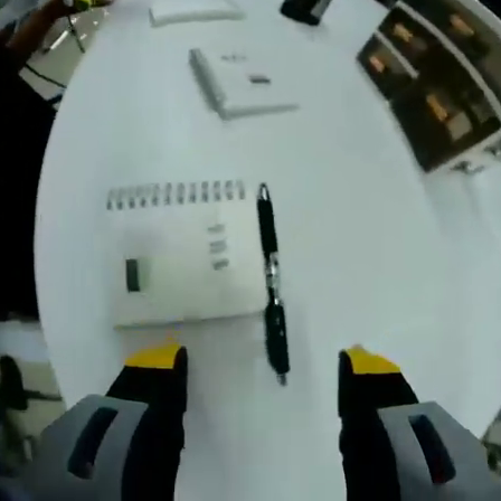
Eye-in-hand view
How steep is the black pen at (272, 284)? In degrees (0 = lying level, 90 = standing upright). 2°
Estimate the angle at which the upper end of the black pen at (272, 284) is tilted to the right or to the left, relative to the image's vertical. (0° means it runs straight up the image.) Left by 5°
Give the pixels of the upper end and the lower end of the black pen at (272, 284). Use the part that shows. (264, 183) and (280, 384)
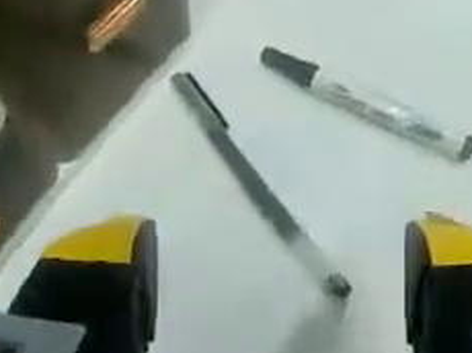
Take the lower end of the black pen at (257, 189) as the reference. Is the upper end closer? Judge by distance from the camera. No
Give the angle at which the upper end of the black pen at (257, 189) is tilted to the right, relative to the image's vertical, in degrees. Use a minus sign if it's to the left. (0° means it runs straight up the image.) -36
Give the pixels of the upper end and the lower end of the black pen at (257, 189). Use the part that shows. (177, 72) and (344, 300)
